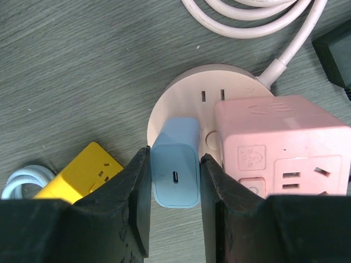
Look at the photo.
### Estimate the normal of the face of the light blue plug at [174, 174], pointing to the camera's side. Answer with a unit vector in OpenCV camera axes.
x=-0.14, y=0.30, z=-0.94

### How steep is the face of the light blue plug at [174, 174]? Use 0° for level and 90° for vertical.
5°

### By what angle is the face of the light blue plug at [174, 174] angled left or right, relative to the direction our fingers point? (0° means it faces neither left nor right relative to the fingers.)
left by 8°

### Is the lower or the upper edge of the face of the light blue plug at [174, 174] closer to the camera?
upper

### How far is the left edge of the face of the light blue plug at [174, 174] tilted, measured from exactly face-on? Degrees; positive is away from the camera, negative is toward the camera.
9

